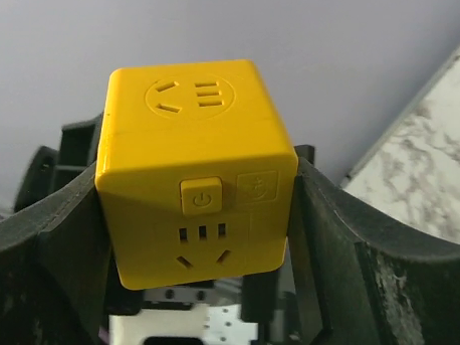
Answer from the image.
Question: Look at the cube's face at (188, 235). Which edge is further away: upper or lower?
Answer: The lower edge

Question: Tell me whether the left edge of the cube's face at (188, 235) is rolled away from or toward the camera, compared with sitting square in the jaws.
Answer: Toward the camera

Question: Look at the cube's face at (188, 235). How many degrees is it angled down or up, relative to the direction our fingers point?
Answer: Up by 16 deg

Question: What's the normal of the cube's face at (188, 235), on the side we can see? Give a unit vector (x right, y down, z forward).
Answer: (0.16, 0.66, -0.73)

